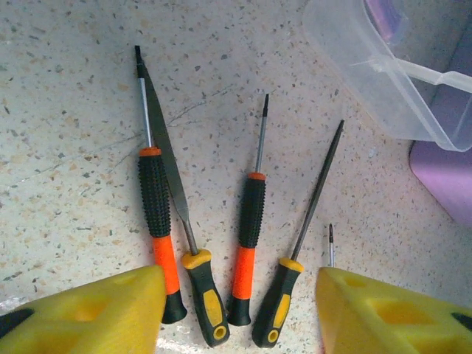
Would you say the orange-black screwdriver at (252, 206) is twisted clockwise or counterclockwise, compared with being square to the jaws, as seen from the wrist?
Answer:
clockwise
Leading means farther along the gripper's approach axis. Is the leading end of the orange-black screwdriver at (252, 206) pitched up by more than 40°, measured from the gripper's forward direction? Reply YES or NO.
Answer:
YES
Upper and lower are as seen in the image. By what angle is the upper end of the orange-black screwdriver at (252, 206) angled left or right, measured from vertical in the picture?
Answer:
7° right
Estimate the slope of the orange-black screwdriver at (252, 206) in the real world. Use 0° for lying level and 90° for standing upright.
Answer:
3°
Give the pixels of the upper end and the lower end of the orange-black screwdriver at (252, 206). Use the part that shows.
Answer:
(267, 94) and (237, 325)
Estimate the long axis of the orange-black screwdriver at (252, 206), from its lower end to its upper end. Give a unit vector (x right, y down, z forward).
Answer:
x=0.13, y=-0.99, z=0.02
